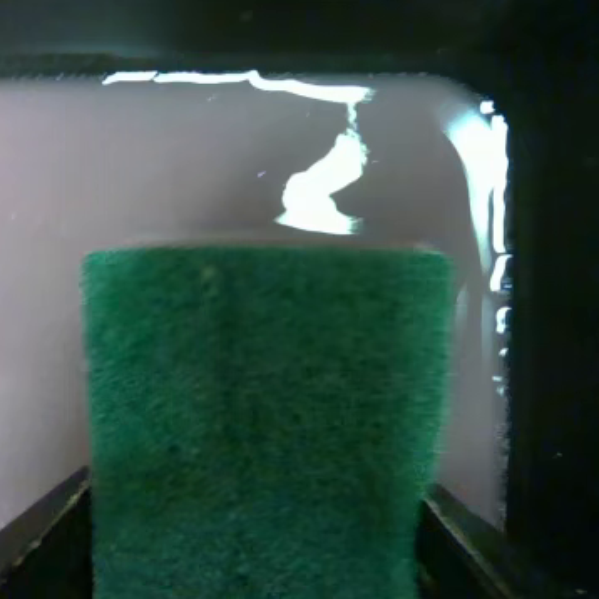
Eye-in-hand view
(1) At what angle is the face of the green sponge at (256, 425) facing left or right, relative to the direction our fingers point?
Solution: left by 1°
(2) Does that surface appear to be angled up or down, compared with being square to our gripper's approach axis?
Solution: up
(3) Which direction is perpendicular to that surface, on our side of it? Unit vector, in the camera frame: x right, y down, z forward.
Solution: [0.07, 0.05, -1.00]
